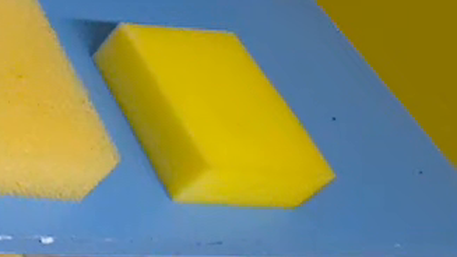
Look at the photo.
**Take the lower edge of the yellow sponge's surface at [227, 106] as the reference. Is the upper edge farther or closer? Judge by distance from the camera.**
Farther.

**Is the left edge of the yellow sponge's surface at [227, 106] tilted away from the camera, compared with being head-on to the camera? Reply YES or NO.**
NO

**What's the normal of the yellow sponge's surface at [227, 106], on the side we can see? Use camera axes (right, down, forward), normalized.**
x=0.59, y=-0.62, z=-0.53

